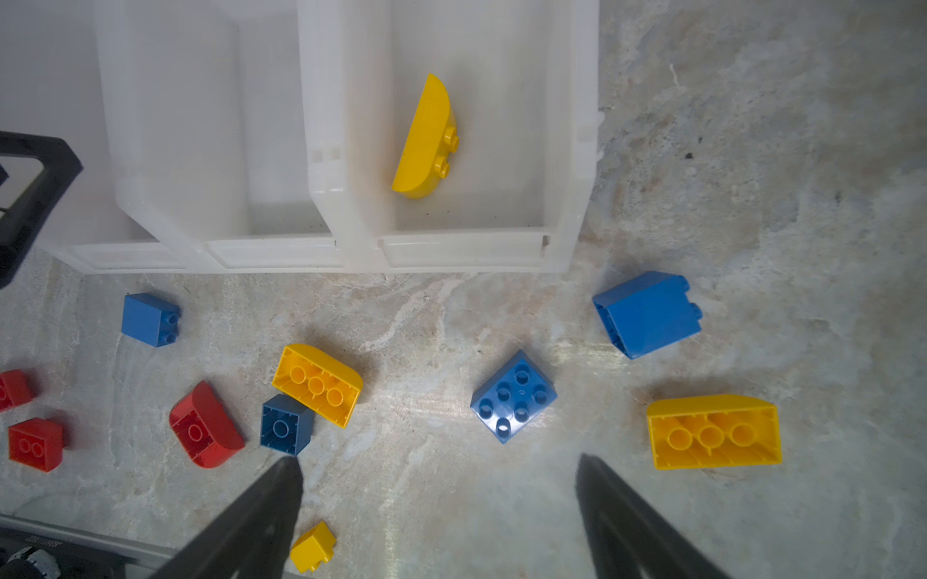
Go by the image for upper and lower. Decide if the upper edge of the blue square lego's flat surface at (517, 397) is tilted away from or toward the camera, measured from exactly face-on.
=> Toward the camera
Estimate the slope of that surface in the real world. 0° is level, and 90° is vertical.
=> 3°
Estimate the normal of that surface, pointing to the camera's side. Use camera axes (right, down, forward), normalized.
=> (-0.13, 0.07, -0.99)
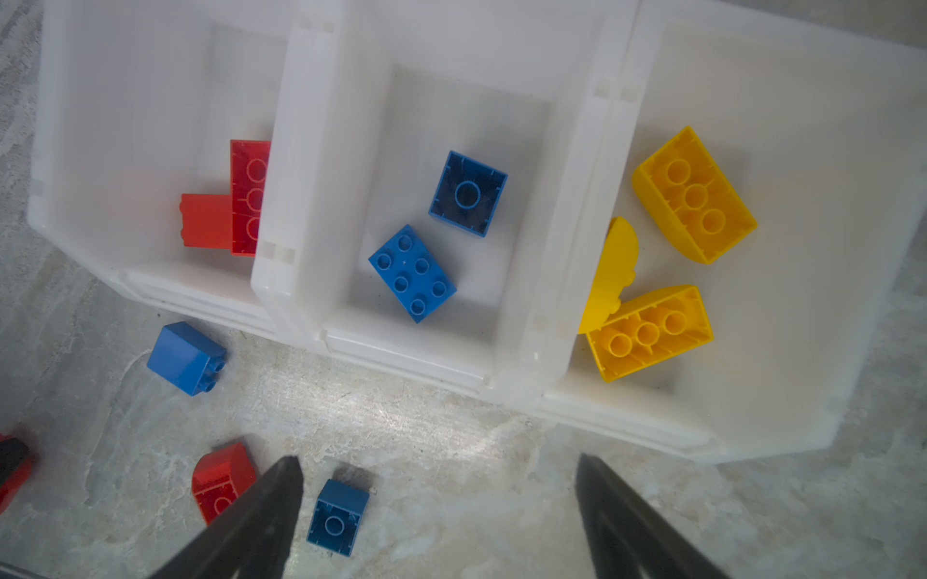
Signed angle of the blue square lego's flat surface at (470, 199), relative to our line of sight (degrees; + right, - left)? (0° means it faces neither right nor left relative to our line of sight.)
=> 1
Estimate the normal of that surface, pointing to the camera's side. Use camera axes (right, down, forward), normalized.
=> (-0.01, 0.11, -0.99)
